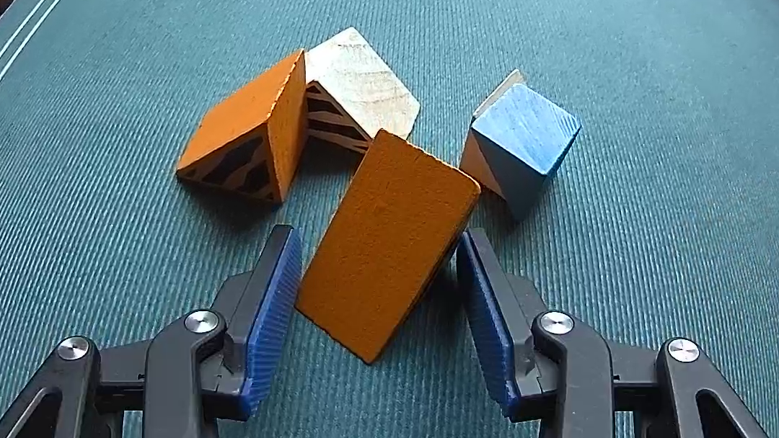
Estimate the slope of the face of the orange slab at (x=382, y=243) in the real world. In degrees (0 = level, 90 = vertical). 46 degrees
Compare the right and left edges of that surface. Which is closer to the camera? Right
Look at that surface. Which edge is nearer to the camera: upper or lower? Upper
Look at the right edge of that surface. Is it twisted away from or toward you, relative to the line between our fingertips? Toward
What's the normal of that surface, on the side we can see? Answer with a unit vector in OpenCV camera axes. x=-0.40, y=0.17, z=-0.90
